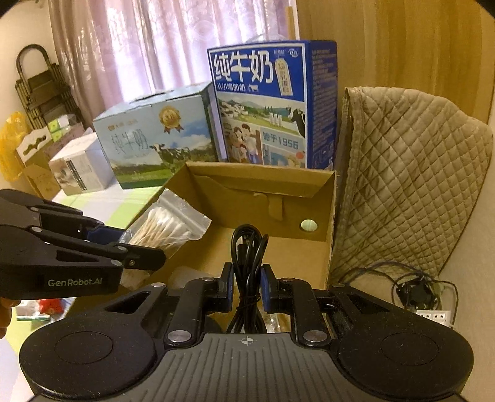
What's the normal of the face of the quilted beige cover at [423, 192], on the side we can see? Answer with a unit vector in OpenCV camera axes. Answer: [-0.18, 0.52, -0.83]
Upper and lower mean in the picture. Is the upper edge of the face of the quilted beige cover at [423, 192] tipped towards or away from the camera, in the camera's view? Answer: towards
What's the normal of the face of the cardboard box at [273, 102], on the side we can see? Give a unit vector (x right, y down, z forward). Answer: [-0.69, 0.52, -0.50]
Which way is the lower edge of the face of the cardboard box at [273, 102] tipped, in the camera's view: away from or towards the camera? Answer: away
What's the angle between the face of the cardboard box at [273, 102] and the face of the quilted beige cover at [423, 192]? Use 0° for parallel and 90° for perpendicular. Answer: 36°
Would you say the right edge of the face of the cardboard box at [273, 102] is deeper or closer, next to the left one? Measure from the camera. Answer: closer
